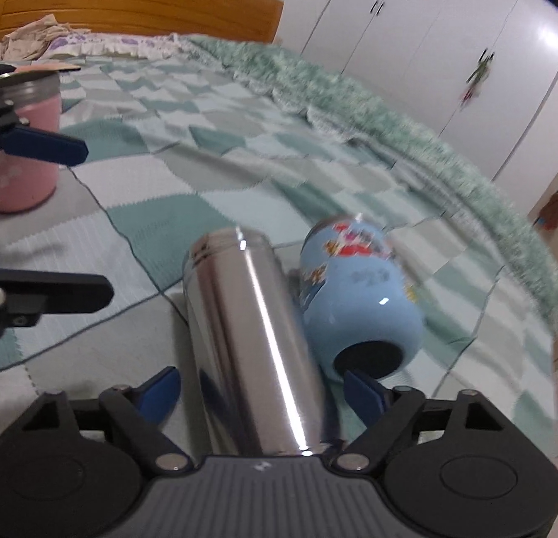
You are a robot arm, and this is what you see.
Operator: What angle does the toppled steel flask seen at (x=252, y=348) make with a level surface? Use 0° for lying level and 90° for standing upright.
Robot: 2°
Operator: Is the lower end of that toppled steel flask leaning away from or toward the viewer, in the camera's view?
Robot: Toward
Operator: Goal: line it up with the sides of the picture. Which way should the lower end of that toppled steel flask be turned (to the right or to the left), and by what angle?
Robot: Turn it left by 18°
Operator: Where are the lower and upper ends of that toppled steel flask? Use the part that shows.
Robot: (x=290, y=464) and (x=216, y=230)
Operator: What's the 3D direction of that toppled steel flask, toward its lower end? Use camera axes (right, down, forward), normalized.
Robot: (0.32, 0.73, -0.60)
